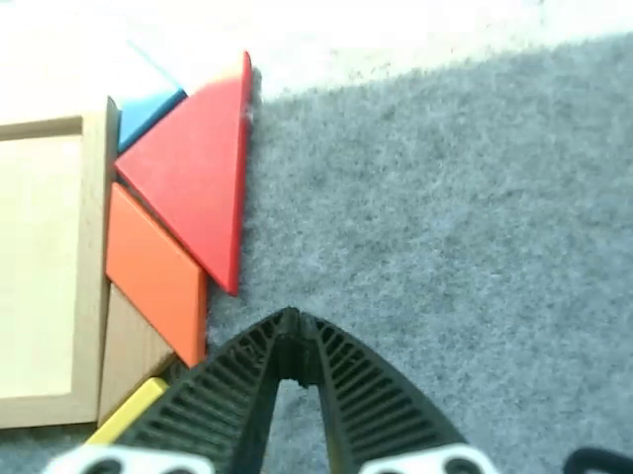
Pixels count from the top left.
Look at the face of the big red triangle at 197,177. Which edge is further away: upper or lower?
upper
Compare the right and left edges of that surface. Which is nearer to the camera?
right
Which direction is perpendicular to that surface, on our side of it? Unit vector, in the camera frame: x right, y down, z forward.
[-0.11, -0.25, -0.96]
